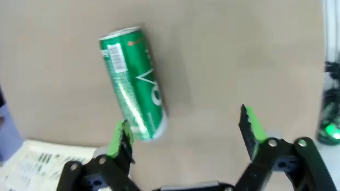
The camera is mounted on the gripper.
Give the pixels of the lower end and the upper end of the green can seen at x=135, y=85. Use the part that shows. x=154, y=139 and x=118, y=30
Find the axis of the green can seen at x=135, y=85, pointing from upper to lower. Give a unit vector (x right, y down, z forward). x=0.25, y=0.88, z=0.41
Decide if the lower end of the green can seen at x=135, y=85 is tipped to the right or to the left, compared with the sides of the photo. To the right.
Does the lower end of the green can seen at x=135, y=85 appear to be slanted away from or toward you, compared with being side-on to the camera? Away from me.
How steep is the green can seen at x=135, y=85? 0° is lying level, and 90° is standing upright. 2 degrees.
